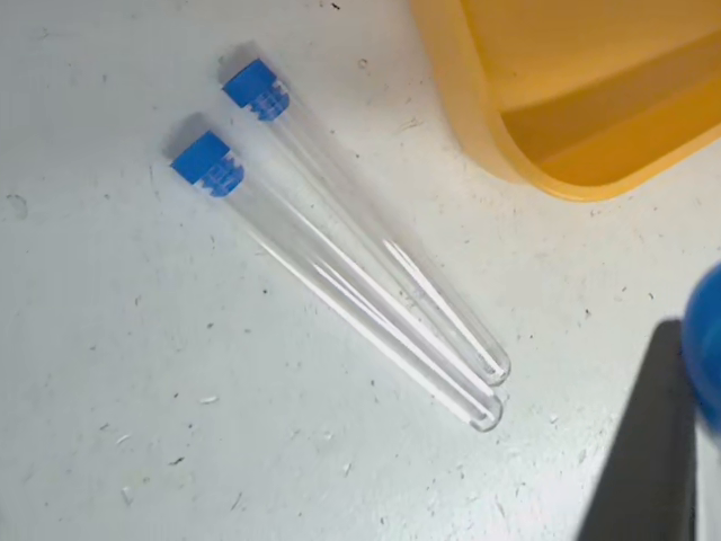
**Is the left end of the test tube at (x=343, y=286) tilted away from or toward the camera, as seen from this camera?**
Toward

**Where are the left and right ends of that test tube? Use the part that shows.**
(x=190, y=143) and (x=494, y=427)

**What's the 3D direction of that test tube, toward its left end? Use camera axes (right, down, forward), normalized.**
[-0.71, -0.64, -0.29]

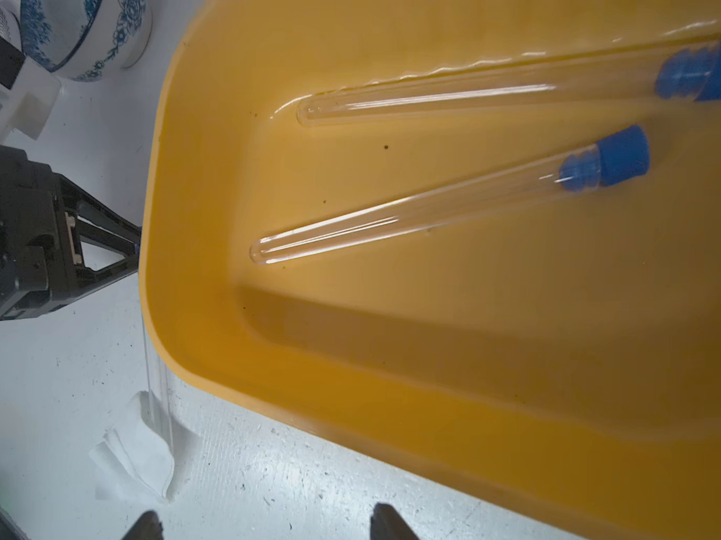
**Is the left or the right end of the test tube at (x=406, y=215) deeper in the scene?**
Left

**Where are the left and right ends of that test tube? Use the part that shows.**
(x=250, y=255) and (x=649, y=153)

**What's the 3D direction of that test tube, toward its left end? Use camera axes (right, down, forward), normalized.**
[-0.96, 0.16, 0.24]

